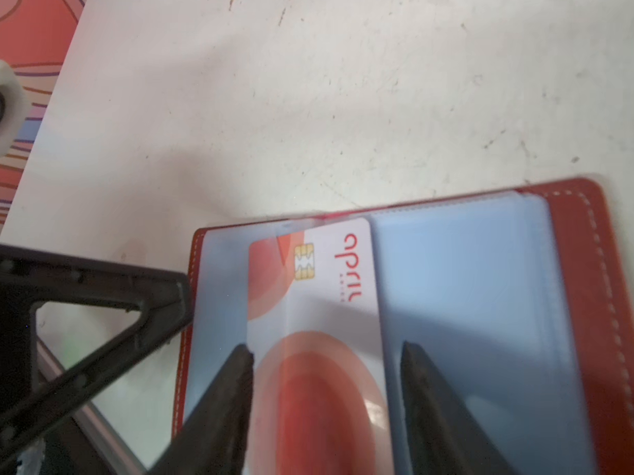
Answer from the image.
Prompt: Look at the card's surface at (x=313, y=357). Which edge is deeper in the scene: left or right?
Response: The left edge

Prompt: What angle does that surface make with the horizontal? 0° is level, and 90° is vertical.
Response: 3°

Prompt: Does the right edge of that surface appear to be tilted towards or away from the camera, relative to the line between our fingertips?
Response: Towards the camera

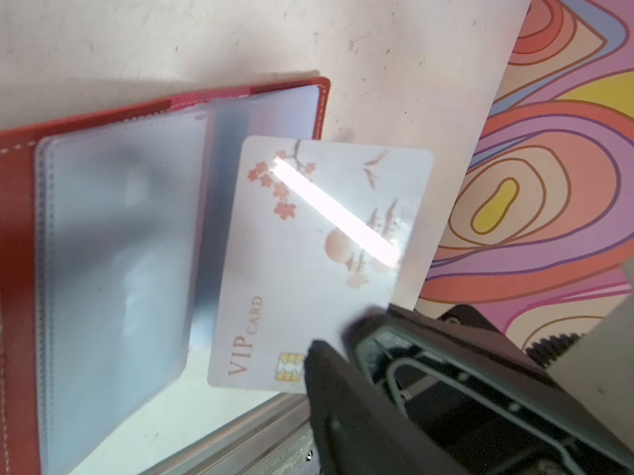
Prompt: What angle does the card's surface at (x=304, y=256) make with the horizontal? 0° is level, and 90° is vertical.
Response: 43°

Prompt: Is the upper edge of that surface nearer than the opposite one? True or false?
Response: True

